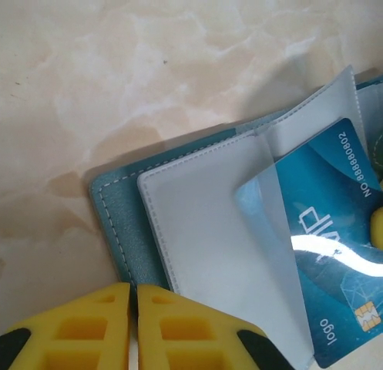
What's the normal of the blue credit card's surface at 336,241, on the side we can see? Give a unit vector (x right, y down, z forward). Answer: (0.36, 0.09, -0.93)
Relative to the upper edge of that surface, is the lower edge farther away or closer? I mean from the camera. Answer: farther away
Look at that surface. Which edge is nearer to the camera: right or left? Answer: the left edge
